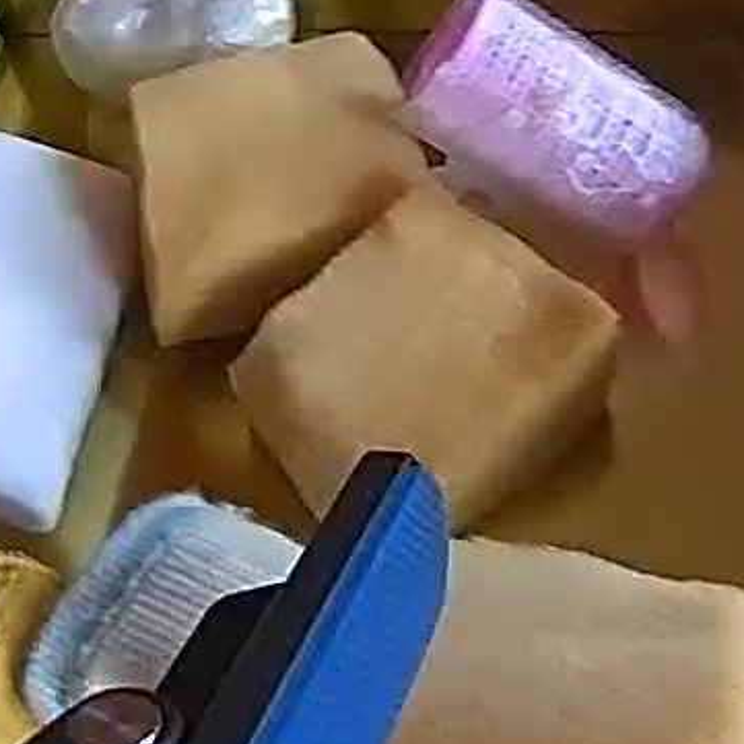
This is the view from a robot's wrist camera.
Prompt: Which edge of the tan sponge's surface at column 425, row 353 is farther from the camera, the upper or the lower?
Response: The upper edge.

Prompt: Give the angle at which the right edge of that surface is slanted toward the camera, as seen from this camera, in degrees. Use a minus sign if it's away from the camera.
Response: 5

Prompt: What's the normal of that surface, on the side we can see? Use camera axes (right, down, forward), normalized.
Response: (-0.11, -0.41, -0.90)

